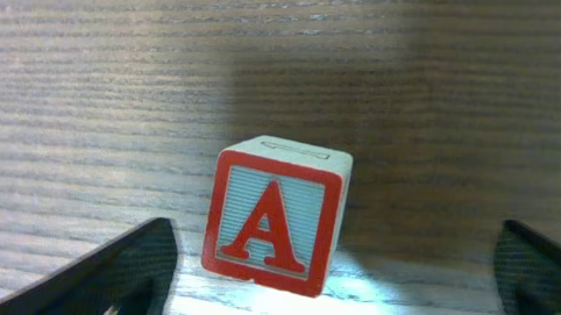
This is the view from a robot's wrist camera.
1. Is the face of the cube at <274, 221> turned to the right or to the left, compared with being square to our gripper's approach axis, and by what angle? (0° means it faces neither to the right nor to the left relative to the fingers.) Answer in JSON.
{"direction": "left", "degrees": 7}
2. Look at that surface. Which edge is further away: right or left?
left
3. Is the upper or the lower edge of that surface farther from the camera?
lower
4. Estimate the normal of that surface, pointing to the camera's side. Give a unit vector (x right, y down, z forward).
[-0.24, 0.15, -0.96]
